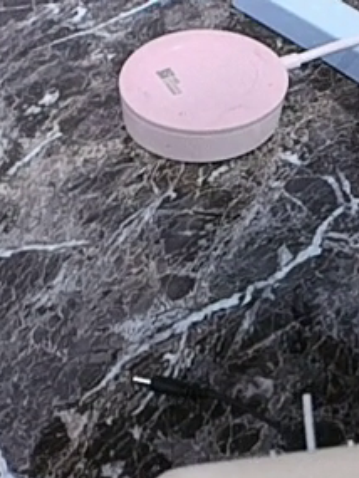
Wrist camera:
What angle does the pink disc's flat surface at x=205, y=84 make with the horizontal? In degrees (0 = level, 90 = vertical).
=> 3°
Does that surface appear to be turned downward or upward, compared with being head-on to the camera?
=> up
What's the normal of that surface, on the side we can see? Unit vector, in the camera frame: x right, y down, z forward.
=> [-0.01, -0.56, -0.83]
